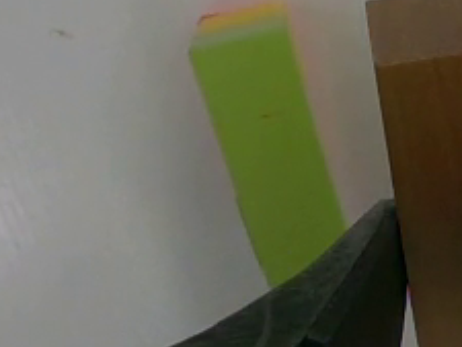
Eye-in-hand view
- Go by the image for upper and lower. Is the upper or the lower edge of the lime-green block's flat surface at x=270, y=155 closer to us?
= upper
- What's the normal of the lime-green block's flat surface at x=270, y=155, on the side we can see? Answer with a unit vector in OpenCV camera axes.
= (-0.04, 0.34, -0.94)
